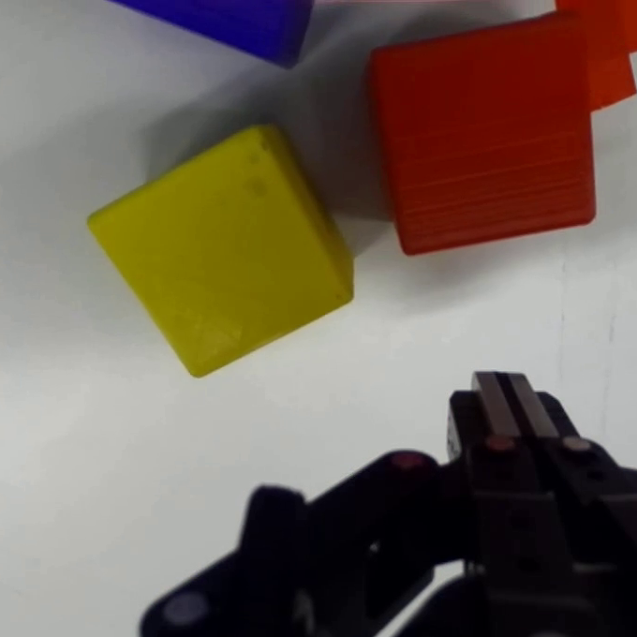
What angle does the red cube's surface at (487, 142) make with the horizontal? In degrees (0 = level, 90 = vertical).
2 deg
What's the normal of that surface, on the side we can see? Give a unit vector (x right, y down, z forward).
(-0.05, 0.34, -0.94)
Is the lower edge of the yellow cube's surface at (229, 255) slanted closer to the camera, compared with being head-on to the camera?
no
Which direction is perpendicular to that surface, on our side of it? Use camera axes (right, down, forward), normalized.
(-0.04, 0.29, -0.96)
